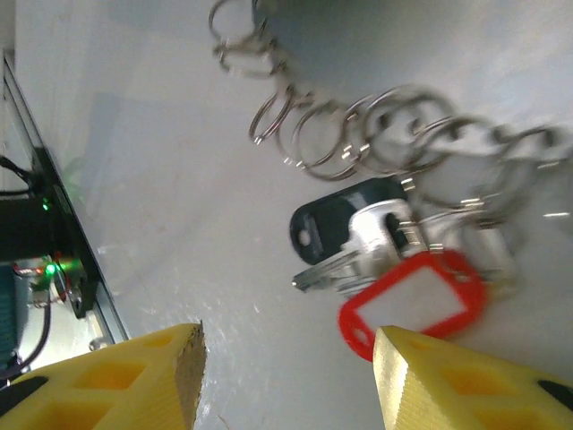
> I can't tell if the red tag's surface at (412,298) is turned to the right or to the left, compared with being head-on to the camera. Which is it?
to the left
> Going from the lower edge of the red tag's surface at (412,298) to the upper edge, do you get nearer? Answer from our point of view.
yes
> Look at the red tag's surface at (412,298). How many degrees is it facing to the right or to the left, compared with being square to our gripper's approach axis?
to the left by 39 degrees
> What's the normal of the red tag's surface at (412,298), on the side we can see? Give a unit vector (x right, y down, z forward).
[-0.63, 0.25, -0.74]
